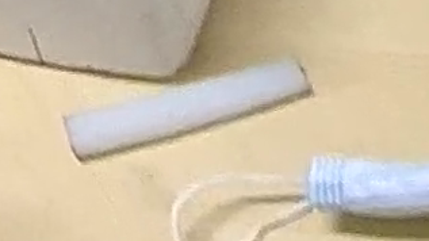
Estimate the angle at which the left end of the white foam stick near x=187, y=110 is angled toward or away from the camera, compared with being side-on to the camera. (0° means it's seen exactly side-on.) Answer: Toward the camera by 3 degrees
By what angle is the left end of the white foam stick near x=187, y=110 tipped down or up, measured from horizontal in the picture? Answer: Down by 16 degrees
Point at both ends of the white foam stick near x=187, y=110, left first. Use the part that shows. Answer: x=69, y=140 and x=304, y=72
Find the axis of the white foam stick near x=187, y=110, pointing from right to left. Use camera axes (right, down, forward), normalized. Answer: [-0.94, 0.34, -0.07]
